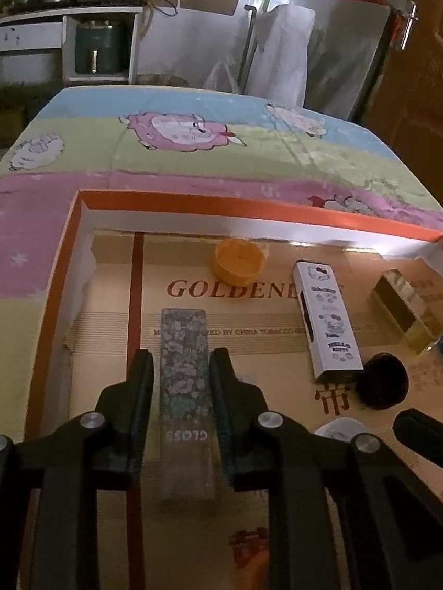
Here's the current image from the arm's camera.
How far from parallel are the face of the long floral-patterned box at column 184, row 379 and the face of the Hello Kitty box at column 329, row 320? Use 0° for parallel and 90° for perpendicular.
7 deg
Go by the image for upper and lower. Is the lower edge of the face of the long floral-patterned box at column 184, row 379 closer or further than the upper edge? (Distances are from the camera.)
closer
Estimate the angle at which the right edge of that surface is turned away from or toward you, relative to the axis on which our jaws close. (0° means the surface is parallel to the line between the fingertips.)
2 deg away
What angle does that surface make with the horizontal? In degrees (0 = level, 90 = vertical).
5 deg
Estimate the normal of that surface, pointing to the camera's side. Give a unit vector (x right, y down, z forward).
[0.14, -0.58, -0.80]
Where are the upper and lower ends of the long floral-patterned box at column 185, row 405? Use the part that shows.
column 182, row 307 and column 188, row 502
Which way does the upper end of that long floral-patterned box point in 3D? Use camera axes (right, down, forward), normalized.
[-0.10, -0.82, 0.56]
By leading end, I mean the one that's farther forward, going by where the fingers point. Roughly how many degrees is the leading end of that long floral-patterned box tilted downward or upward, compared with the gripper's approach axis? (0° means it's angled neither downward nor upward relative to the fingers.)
37 deg up
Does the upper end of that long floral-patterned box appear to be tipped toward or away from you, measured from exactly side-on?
away
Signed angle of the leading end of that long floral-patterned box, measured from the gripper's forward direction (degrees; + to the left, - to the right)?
2
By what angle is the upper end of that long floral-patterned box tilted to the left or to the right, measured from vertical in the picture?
2 deg left
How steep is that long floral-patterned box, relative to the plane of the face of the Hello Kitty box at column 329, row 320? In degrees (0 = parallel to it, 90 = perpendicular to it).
6 deg
